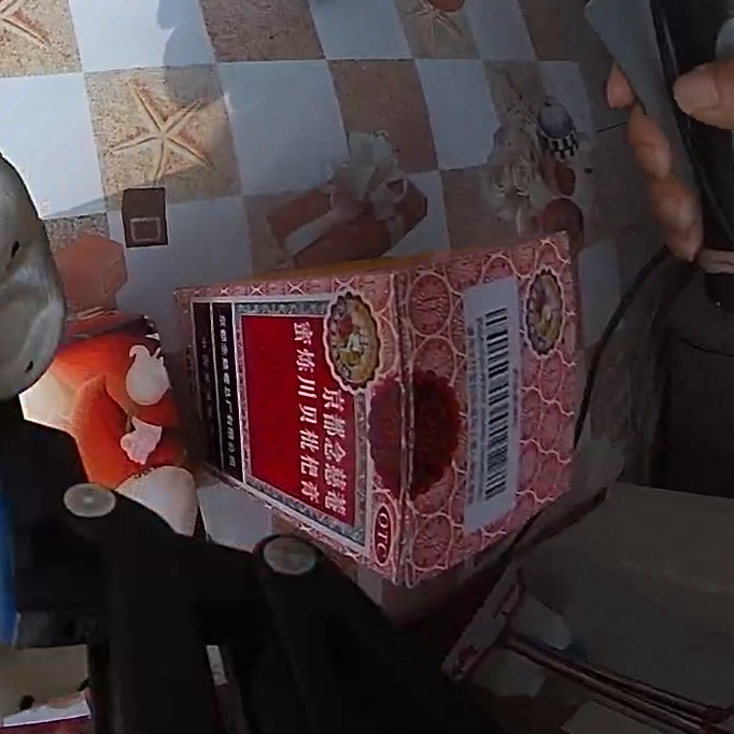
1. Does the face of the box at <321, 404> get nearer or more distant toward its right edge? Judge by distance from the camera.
Nearer.
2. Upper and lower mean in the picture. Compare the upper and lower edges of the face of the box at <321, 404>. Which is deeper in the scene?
Lower.
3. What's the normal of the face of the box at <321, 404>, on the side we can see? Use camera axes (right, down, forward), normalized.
[-0.78, 0.19, -0.60]
